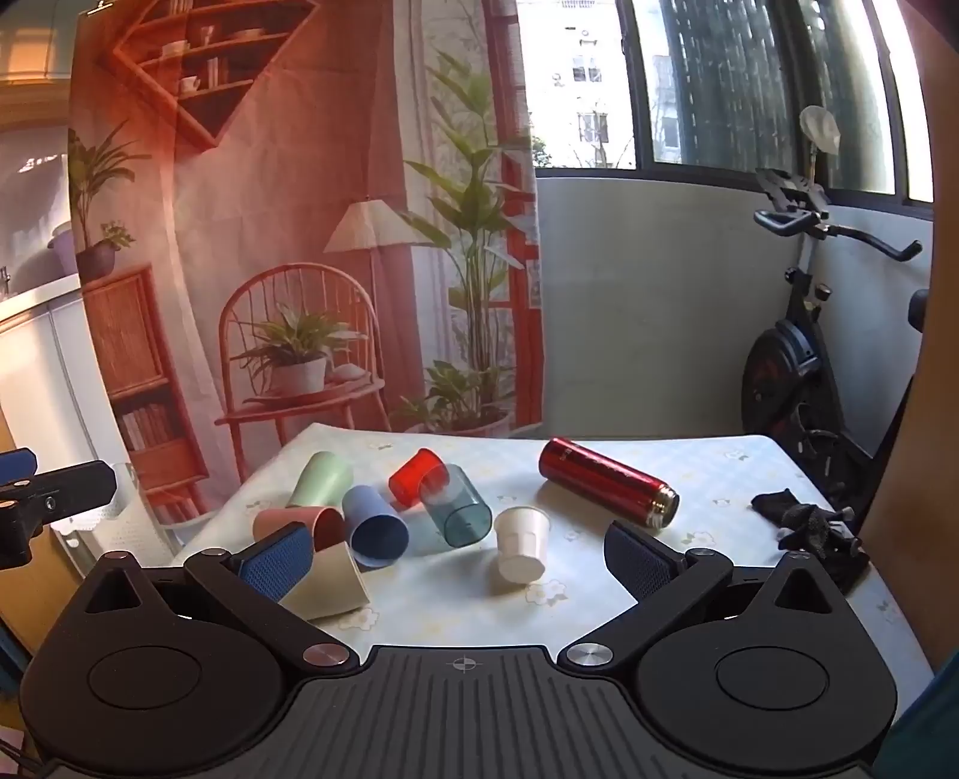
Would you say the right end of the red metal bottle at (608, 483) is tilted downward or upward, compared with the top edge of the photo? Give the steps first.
Ends: right (674, 514); left (542, 451)
Result: Down.

